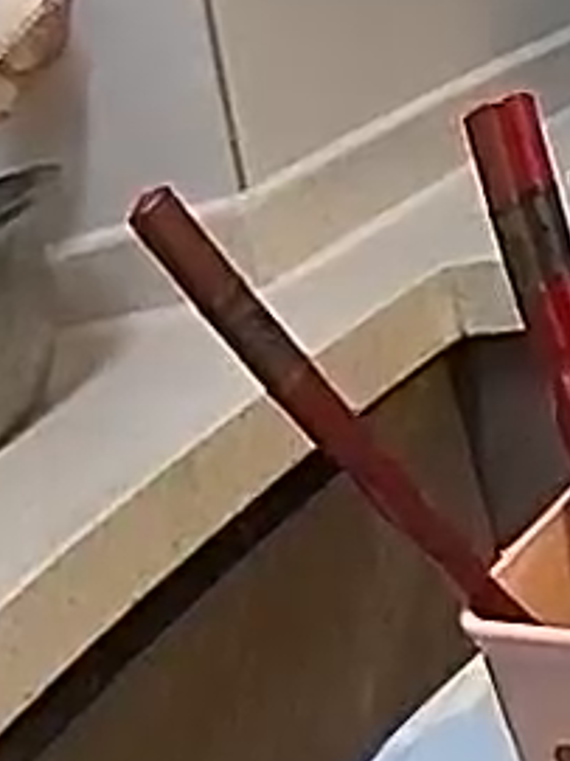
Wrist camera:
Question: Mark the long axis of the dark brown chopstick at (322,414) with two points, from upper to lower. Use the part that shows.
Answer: (140,196) and (517,626)

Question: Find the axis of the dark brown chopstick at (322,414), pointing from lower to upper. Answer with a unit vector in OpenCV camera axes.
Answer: x=-0.67, y=-0.69, z=-0.28

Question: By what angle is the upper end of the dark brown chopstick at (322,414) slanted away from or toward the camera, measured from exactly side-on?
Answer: Toward by 18°

